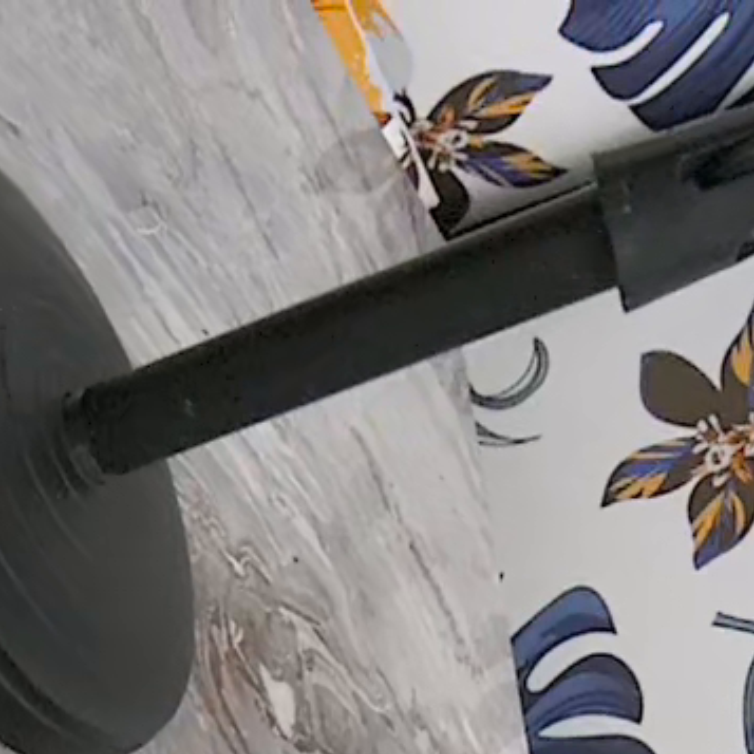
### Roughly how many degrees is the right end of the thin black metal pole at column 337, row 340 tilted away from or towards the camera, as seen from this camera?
Towards by 11°.

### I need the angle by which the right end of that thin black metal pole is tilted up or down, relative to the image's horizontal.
Up by 21°.

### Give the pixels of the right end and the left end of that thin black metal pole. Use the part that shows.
column 611, row 233 and column 72, row 445

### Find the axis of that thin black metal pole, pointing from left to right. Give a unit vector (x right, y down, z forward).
(0.94, -0.31, -0.16)

